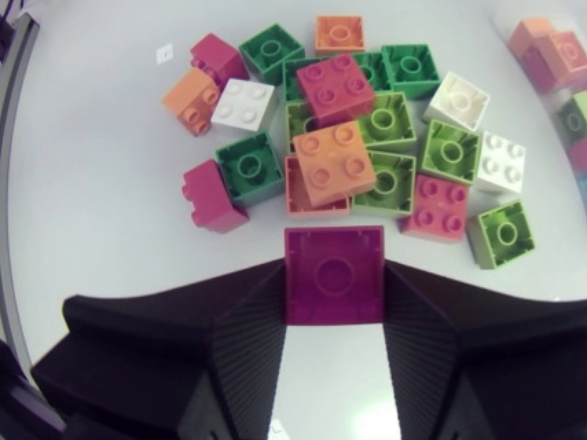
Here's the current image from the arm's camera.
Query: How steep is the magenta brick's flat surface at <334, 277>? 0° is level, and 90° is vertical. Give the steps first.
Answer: Normal (right, down, forward): x=-0.15, y=0.01, z=-0.99
Up: x=-0.13, y=-0.15, z=-0.98
Result: 10 degrees
